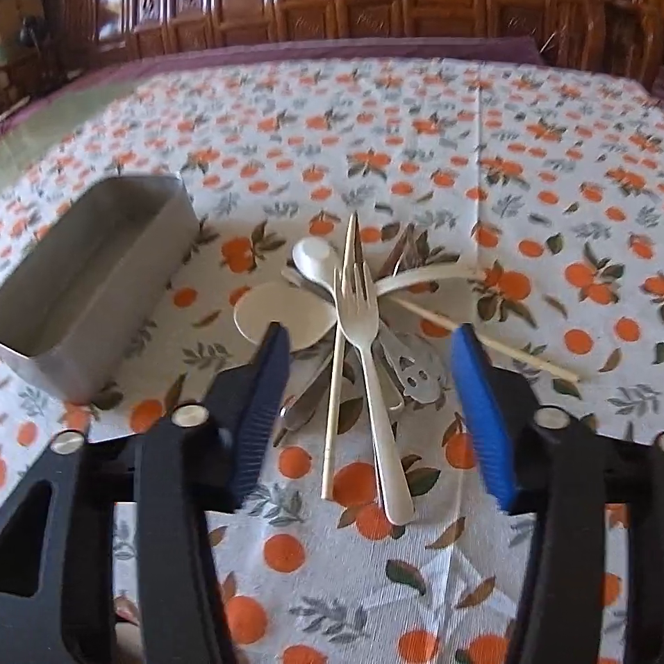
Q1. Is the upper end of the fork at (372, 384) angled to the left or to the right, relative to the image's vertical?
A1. left

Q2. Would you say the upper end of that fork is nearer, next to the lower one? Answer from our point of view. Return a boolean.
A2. false

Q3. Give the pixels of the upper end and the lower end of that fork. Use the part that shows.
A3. (345, 241) and (401, 525)

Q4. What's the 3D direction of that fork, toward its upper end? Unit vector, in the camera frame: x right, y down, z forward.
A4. [-0.11, -0.82, 0.56]

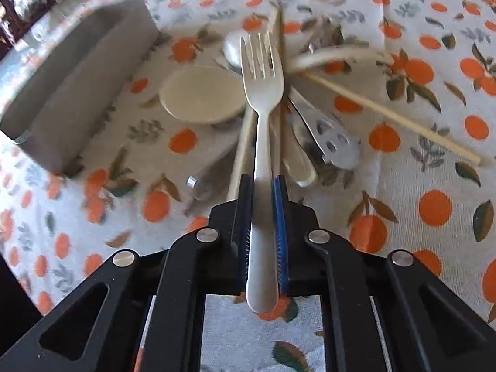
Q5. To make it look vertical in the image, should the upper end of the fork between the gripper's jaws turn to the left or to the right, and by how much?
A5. turn it 1° left

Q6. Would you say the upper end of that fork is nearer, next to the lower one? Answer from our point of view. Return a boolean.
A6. false

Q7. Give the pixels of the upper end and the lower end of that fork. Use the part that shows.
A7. (264, 32) and (261, 312)

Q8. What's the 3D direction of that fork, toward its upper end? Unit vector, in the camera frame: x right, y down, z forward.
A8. [0.04, -0.90, 0.42]

